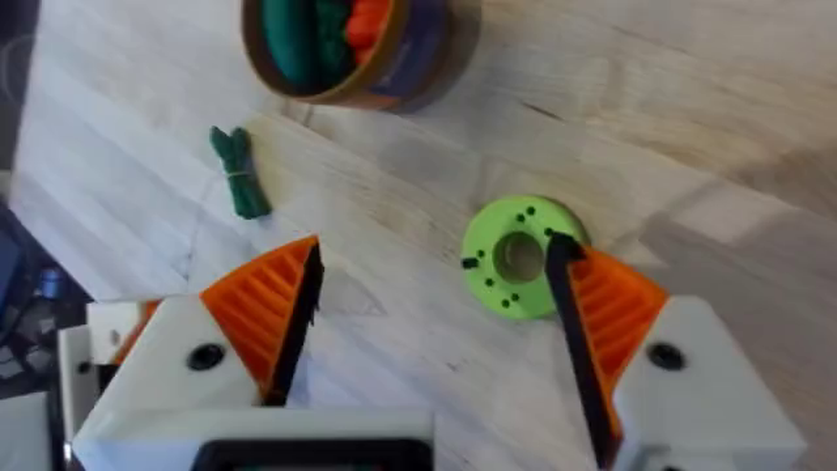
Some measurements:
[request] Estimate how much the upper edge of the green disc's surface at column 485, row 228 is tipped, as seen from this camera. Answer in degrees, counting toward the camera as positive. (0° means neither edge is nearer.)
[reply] 3
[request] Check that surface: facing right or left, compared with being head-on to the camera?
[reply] Left
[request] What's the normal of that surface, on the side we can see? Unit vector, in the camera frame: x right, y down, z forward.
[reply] (-0.52, 0.06, -0.85)
